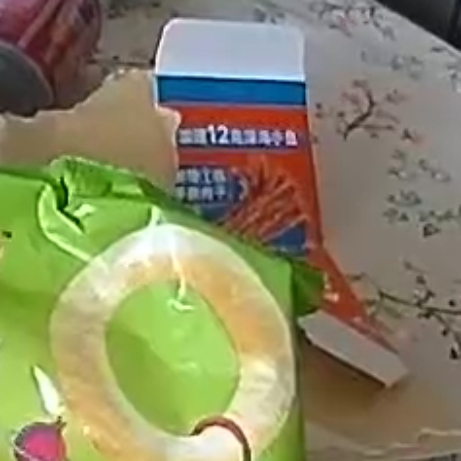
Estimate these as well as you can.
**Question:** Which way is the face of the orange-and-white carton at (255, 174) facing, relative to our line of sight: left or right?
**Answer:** Right

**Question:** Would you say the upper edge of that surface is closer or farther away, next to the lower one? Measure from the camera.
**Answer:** Farther away

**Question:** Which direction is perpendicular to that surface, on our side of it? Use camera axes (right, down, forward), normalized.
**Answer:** x=0.31, y=-0.54, z=-0.78

